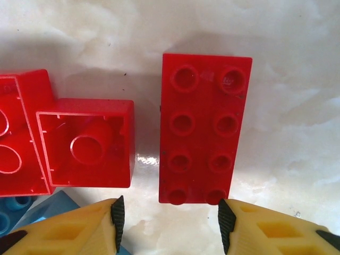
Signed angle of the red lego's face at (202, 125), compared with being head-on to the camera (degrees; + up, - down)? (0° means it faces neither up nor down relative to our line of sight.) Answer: -18
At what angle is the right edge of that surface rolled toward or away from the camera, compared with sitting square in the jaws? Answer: 2 deg away from the camera
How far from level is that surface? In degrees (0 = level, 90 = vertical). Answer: 3 deg
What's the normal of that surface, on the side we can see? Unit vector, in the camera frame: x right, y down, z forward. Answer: x=0.04, y=0.31, z=-0.95
